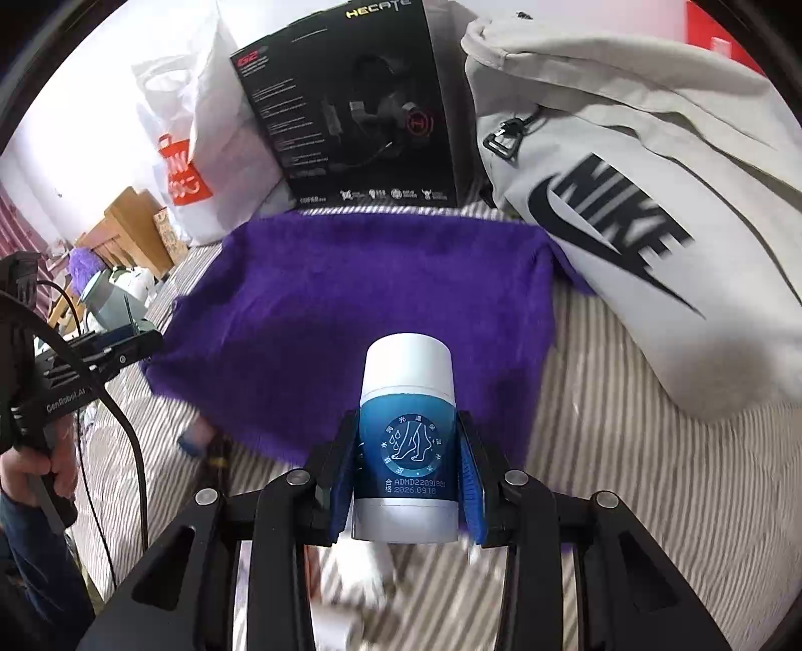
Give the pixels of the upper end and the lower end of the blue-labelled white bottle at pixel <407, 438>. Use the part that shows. <410, 333> and <403, 543>
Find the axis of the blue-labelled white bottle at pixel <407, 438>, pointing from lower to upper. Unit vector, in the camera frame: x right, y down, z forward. (0.04, -0.86, 0.51)
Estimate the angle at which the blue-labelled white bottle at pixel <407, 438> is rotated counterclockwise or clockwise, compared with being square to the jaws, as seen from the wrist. 2° clockwise
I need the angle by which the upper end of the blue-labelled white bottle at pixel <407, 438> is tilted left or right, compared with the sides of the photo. 2° right
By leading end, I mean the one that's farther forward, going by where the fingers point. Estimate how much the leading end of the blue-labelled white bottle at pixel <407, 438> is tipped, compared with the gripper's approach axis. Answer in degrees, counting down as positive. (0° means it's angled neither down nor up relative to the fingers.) -47
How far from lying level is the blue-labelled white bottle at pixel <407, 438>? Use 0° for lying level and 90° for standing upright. 3°
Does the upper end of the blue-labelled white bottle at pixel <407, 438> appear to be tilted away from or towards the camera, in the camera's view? Away from the camera
